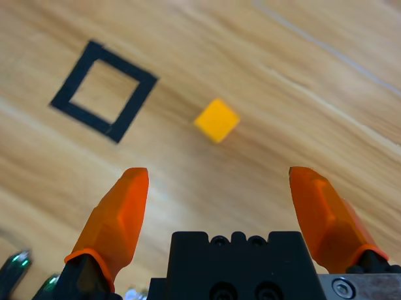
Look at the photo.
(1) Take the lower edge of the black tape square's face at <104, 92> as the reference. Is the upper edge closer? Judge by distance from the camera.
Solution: No.
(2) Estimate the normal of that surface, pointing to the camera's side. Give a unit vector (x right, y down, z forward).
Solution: (0.03, -0.08, -1.00)
